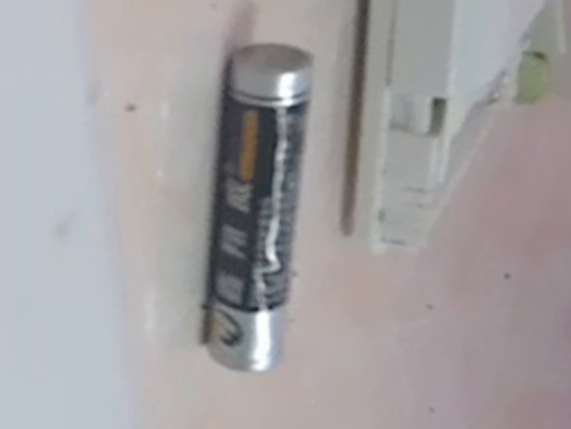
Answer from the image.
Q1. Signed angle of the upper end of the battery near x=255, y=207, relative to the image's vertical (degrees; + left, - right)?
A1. -6

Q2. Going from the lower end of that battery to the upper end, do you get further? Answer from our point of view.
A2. no

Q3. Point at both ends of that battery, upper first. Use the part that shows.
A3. x=271, y=43 and x=239, y=369

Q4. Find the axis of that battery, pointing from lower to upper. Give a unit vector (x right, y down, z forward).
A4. x=0.09, y=-0.89, z=-0.44

